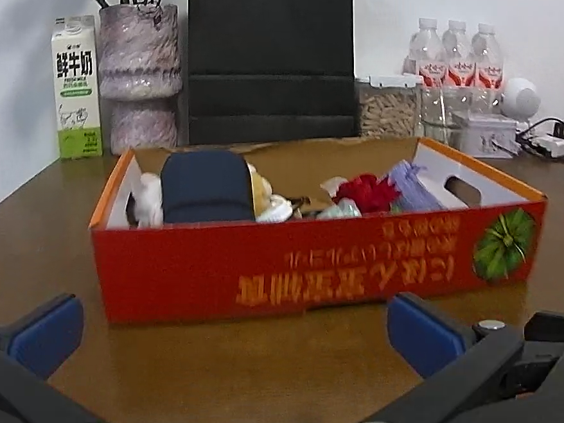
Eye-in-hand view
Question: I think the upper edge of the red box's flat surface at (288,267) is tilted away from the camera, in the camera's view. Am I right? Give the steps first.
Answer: Normal (right, down, forward): (0.19, 0.39, -0.90)
Result: No

